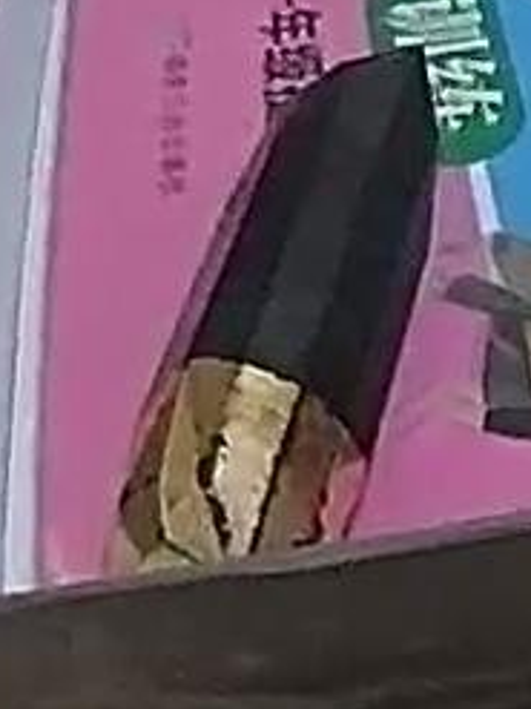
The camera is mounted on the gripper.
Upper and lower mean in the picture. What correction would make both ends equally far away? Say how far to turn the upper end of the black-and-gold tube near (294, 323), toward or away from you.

turn it toward me by 46°

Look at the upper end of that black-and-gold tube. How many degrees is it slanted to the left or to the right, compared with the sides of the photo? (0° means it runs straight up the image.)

right by 18°

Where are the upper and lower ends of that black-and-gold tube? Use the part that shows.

(390, 50) and (209, 600)

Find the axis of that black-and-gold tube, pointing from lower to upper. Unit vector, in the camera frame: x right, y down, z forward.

(0.23, -0.69, 0.68)

